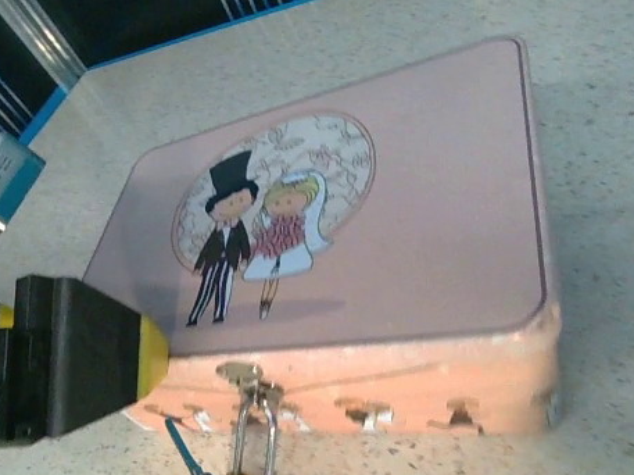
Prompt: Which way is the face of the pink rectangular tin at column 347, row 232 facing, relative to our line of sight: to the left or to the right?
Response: left

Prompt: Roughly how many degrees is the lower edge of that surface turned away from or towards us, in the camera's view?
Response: towards by 43 degrees

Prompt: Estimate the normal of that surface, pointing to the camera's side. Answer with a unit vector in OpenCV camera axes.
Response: (-0.37, -0.64, -0.67)

